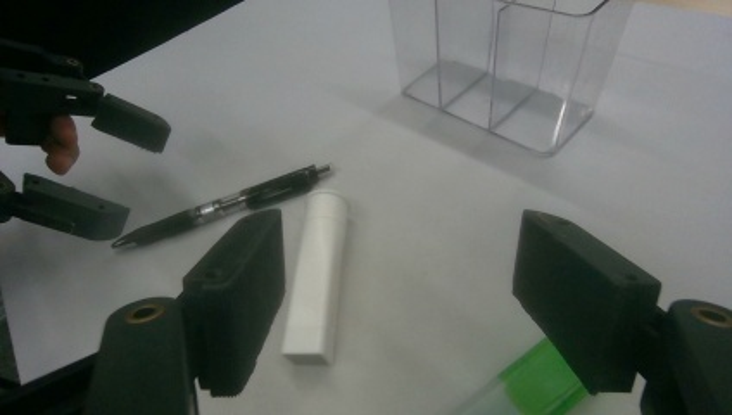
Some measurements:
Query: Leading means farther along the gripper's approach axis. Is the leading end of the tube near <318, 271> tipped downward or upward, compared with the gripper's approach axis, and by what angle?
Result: Up by 36°
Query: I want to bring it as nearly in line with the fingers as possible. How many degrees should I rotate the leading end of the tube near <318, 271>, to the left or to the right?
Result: Turn it left by 3°
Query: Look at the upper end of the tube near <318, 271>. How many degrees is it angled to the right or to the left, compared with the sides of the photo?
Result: Right by 8°
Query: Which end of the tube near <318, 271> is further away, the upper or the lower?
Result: Upper
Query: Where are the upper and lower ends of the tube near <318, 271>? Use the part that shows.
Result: <330, 185> and <306, 364>
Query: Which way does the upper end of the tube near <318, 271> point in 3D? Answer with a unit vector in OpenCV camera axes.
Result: (0.05, -0.80, 0.59)
